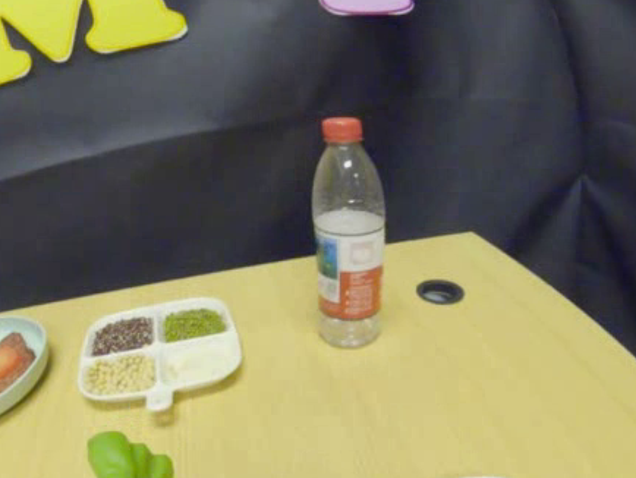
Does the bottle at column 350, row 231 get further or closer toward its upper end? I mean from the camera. closer
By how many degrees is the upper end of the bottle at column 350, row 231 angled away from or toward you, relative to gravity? away from me by 4°
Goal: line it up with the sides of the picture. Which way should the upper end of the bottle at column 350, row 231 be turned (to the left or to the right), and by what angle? turn it to the right by 2°
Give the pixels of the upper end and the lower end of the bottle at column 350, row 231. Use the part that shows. column 340, row 117 and column 349, row 346
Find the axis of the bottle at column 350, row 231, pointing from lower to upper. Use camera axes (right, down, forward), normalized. [-0.03, -0.96, -0.28]
